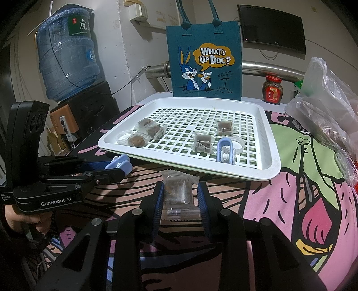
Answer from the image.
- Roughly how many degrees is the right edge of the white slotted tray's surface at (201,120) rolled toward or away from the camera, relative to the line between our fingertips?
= Toward by 7°.
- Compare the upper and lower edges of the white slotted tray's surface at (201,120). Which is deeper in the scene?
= Upper.
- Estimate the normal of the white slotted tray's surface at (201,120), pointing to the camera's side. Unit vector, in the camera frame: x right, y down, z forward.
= x=-0.12, y=-0.80, z=-0.58
